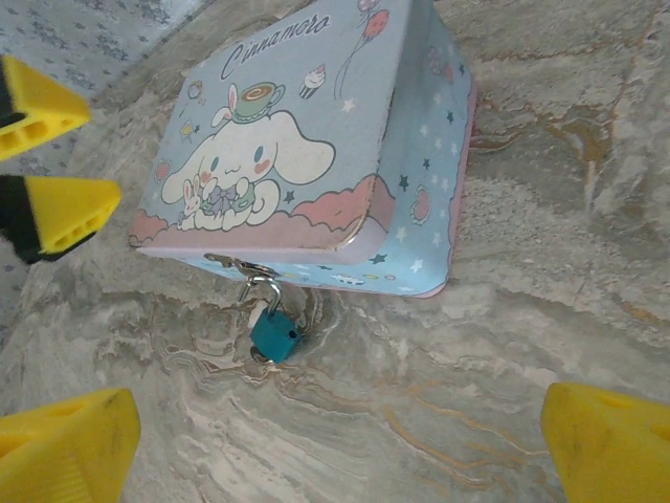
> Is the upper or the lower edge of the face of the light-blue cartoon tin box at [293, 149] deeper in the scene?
The upper edge.
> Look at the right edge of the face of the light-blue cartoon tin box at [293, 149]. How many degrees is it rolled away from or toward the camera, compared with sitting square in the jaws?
36° toward the camera.
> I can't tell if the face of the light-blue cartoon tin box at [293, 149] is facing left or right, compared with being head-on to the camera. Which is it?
Left.
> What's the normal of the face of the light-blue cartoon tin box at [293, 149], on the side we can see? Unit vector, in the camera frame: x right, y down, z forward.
x=-0.60, y=-0.32, z=-0.73
